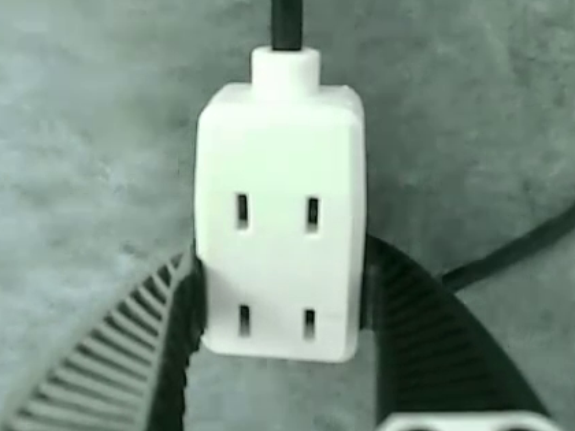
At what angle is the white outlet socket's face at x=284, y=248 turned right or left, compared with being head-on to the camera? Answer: Left by 7 degrees.
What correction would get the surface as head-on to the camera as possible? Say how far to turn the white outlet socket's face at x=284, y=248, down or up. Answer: Turn it up by 23 degrees.
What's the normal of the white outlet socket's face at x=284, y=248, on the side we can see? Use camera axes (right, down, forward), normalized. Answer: (-0.11, 0.34, -0.93)
